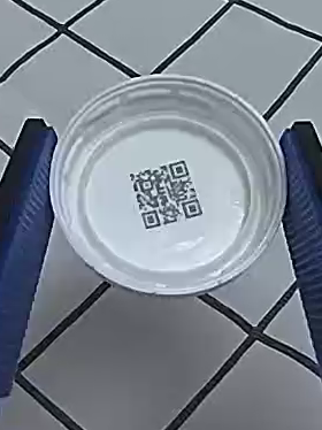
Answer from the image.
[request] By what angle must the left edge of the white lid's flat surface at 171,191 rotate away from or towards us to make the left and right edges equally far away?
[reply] Turn it 1° away from us.
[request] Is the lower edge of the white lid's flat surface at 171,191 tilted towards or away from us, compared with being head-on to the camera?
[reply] Towards.
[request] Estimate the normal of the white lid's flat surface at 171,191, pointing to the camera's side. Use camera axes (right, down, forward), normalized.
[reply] [0.00, -0.24, -0.97]
